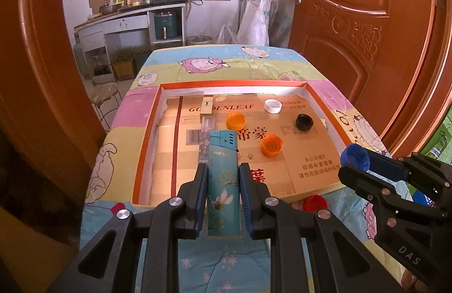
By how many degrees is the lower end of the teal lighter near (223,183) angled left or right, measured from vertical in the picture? 1° right
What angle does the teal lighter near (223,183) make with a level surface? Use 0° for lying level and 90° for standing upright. 13°
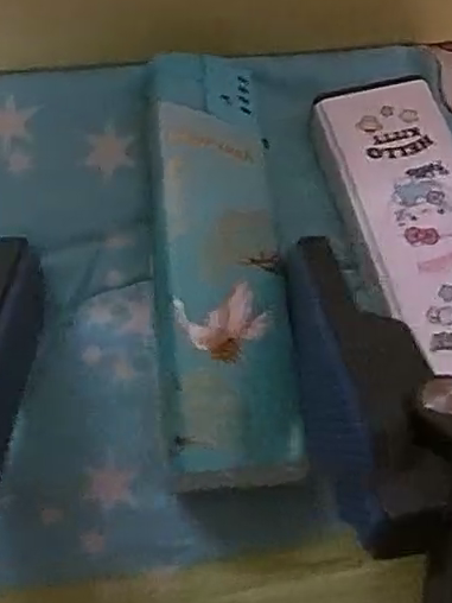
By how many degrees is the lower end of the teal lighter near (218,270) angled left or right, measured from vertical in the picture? 4° right
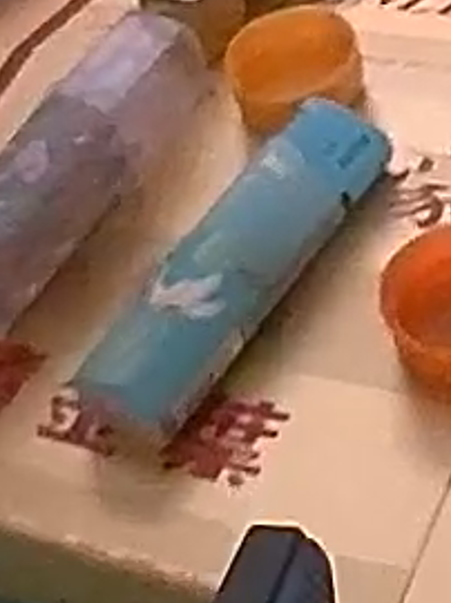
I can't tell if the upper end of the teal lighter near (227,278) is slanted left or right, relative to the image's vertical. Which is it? right
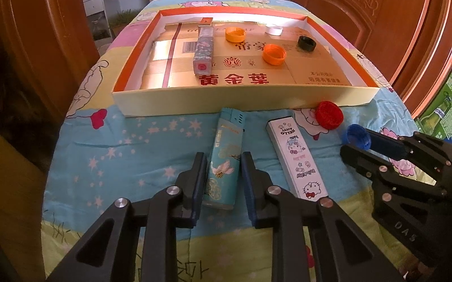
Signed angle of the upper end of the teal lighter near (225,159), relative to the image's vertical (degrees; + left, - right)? -7
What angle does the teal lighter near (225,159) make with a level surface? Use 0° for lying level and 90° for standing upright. 3°
